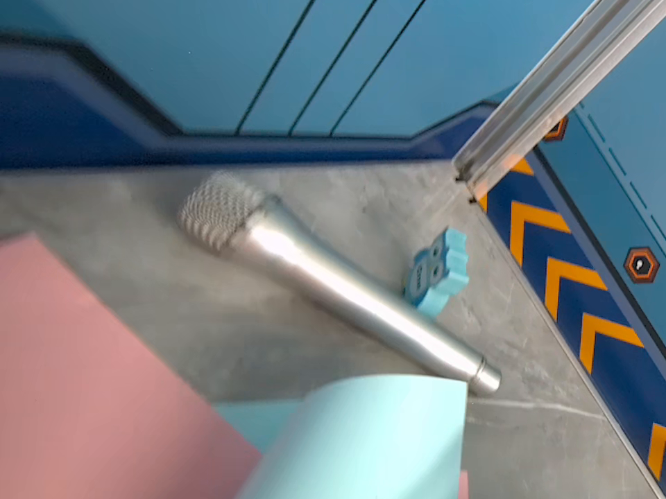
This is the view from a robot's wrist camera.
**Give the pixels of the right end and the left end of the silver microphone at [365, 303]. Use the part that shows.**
[496, 390] and [194, 190]

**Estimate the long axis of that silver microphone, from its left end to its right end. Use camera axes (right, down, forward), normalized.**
(0.78, 0.61, 0.09)

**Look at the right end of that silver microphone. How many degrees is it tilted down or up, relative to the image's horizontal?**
down by 34°

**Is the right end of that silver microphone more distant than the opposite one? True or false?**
true

